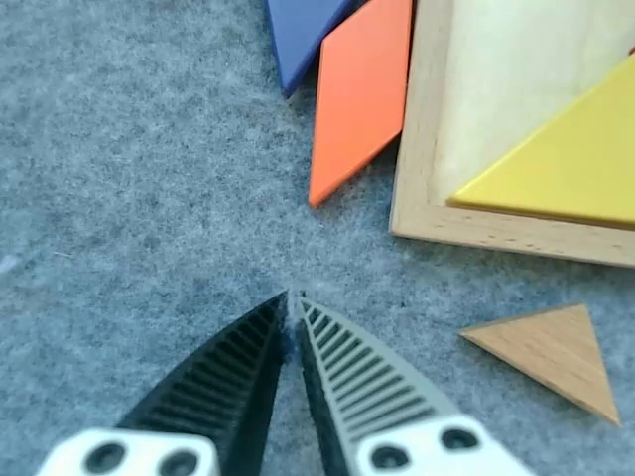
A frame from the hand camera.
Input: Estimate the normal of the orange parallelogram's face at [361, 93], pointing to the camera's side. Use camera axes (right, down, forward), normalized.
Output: [-0.03, -0.06, -1.00]
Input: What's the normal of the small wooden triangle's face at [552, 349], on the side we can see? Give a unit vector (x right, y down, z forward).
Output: [-0.10, -0.11, -0.99]
